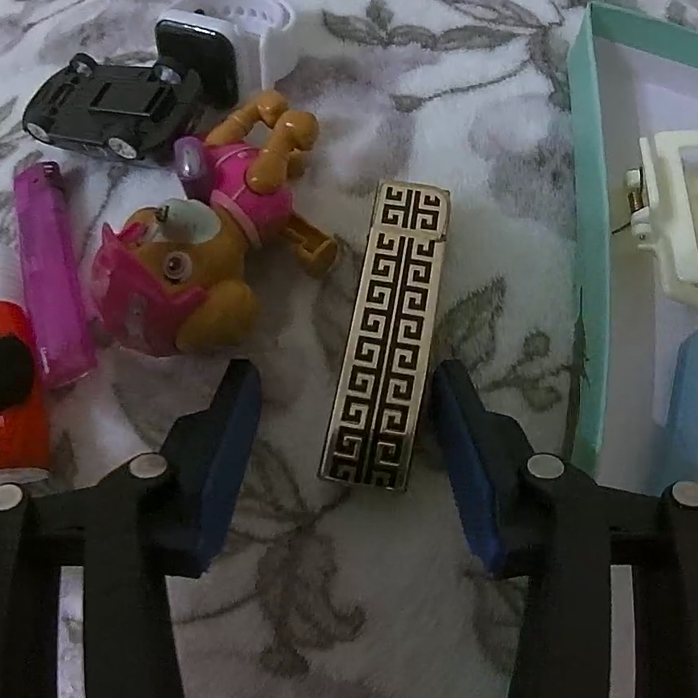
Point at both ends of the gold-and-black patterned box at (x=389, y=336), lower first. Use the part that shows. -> (x=361, y=488) and (x=413, y=182)
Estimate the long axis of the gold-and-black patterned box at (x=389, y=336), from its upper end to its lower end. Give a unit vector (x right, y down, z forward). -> [-0.18, 0.96, -0.23]
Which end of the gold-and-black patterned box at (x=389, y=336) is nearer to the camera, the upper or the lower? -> lower
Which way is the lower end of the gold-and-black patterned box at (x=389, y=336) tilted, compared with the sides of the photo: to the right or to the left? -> left
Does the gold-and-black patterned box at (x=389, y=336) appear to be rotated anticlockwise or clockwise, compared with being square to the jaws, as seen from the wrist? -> clockwise
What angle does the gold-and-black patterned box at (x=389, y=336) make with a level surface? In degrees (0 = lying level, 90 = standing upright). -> 0 deg
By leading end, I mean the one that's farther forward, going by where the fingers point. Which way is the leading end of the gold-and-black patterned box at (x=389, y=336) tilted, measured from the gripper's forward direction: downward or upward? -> up
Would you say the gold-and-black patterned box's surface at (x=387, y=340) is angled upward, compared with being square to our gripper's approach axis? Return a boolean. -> true
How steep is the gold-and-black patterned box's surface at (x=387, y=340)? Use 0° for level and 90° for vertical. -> 0 deg
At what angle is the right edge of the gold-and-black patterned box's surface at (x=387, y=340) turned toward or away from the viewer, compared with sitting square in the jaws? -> 3 deg toward
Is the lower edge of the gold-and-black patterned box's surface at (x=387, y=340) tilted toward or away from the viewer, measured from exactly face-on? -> toward
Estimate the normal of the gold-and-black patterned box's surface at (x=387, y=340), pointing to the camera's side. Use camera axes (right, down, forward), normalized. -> [-0.04, -0.24, -0.97]
